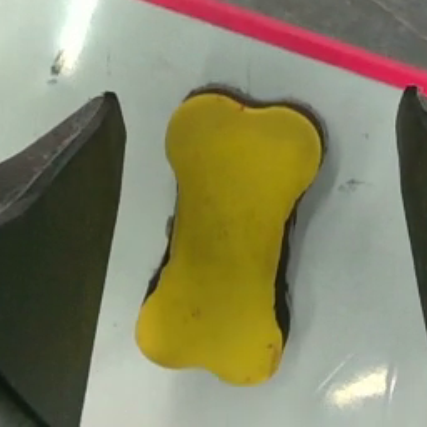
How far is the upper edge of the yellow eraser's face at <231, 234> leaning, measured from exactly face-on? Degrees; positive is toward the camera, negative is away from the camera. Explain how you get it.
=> Normal (right, down, forward): (-0.16, 0.25, -0.95)
Result: 16
